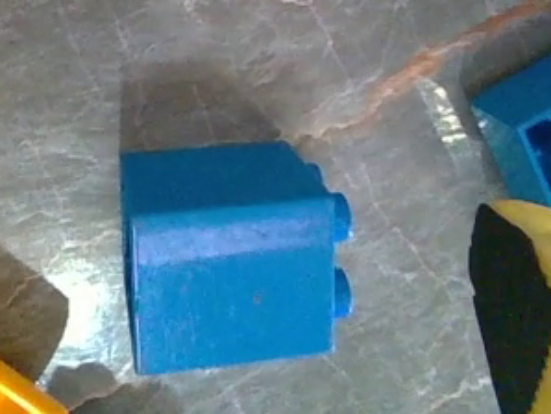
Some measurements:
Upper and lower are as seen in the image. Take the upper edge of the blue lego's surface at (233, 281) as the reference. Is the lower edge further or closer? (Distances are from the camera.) further
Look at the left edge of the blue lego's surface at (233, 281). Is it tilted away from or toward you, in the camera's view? toward
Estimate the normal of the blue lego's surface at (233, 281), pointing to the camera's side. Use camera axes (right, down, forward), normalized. (0.26, 0.40, -0.88)
